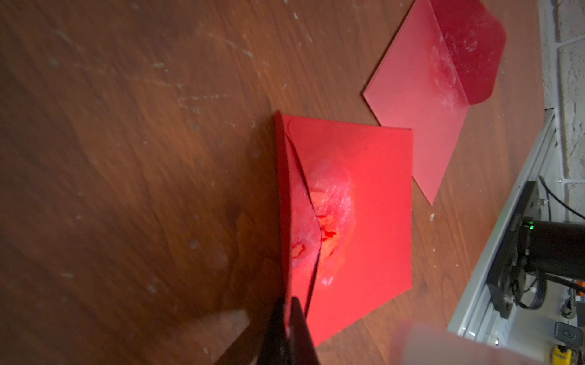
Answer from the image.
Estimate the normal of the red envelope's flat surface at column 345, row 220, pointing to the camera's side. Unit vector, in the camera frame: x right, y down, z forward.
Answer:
x=0.56, y=0.02, z=-0.83
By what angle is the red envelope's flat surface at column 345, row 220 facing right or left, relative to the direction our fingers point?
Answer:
35° right
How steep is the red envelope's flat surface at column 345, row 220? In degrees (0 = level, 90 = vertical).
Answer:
2°
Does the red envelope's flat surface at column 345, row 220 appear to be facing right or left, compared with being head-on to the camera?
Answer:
right
